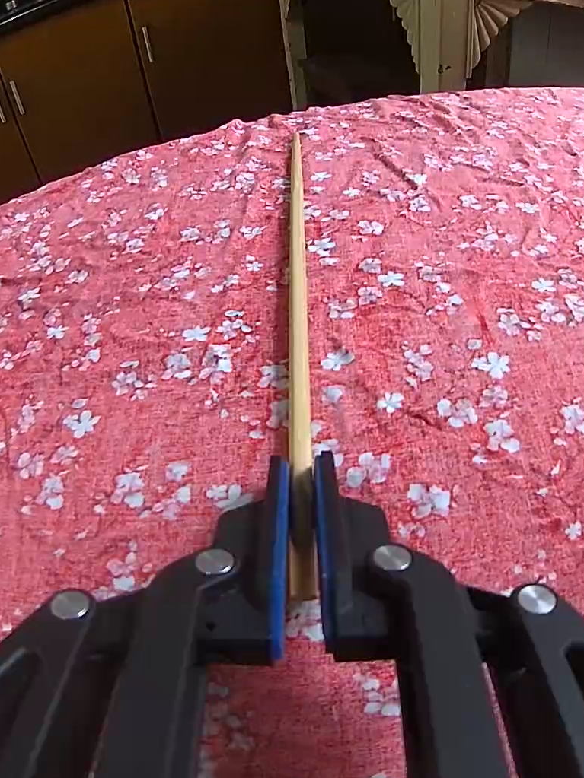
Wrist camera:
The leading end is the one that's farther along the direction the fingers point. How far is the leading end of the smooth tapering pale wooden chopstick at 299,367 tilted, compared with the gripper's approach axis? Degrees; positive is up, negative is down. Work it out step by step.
Ends: upper 296,133; lower 302,600
Axis, lower to upper (right, down, forward): x=0.00, y=-0.80, z=0.61
Fingers: x=0.02, y=-0.32, z=0.95
Result: 34
